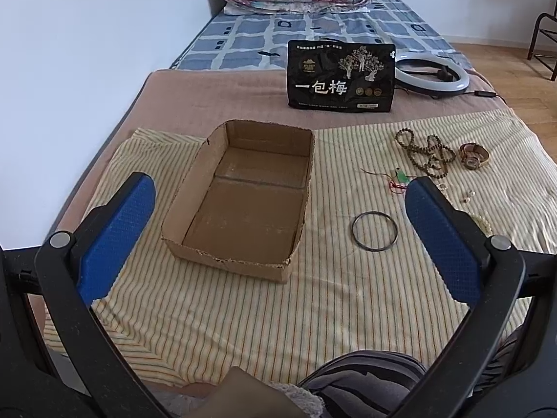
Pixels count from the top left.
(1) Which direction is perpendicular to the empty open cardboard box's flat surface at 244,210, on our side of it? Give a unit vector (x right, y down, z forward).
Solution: [-0.03, -0.58, -0.81]
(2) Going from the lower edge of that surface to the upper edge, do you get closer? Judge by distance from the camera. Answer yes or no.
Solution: No
